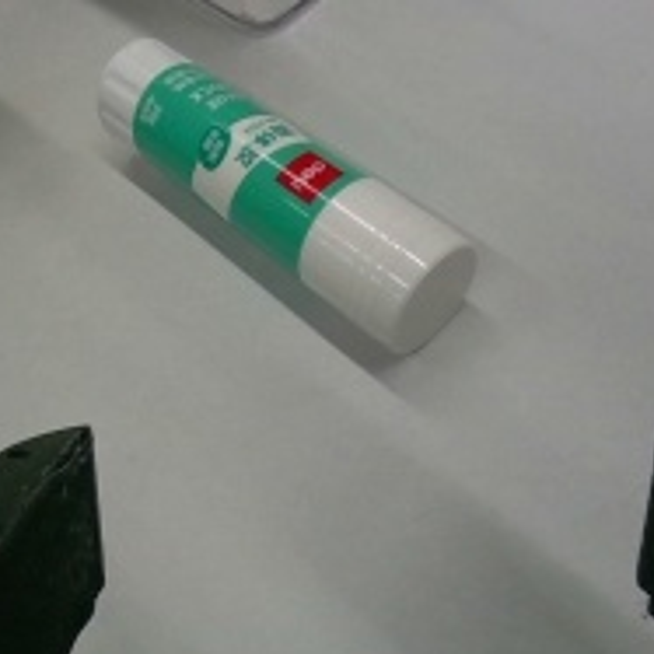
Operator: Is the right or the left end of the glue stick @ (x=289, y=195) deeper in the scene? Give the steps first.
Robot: Ends: left (x=107, y=68); right (x=455, y=312)
Axis, right to left (right, down, forward): [-0.73, -0.56, 0.39]
Result: The left end
